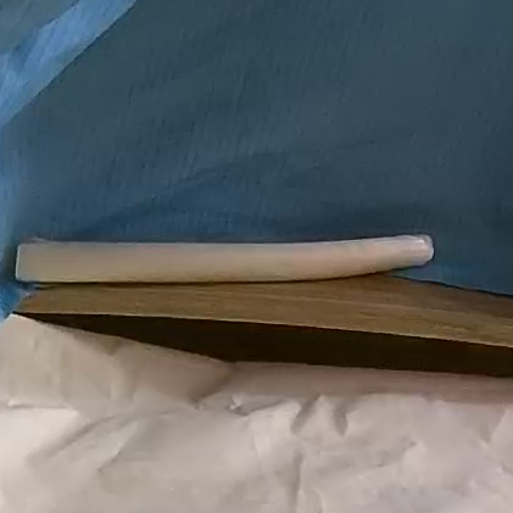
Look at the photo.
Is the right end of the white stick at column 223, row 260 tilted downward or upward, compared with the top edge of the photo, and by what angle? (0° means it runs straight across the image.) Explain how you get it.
Ends: right column 432, row 263; left column 15, row 271
Result: 1° upward.
